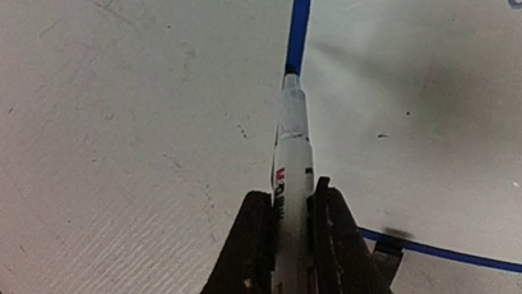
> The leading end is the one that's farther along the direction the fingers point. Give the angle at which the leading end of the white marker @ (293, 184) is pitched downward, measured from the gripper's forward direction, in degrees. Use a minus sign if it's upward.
5
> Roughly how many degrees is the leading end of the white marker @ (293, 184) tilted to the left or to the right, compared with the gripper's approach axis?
Right by 1°.
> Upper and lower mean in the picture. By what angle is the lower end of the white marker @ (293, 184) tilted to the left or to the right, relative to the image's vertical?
Left by 1°.
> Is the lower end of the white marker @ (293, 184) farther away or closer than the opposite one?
Closer.
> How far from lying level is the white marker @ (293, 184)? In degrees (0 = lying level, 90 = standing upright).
33°.
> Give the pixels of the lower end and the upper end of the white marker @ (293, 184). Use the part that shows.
(291, 293) and (294, 74)
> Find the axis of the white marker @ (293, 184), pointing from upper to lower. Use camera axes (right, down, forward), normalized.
(-0.07, 0.67, -0.74)
